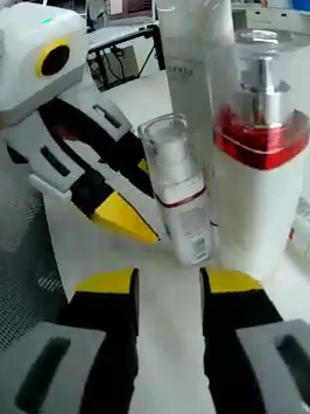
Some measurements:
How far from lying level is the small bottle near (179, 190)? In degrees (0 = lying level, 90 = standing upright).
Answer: 84 deg
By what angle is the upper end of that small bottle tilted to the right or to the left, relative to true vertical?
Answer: to the left by 1 deg
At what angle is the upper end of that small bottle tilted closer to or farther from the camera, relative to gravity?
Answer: farther from the camera by 6 deg
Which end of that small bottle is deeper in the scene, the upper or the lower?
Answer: the lower end
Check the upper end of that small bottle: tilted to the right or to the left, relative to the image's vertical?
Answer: to the left
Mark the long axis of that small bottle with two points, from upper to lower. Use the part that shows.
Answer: (162, 116) and (197, 264)
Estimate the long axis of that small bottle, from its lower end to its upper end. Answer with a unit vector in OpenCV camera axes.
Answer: (-0.24, -0.73, -0.64)
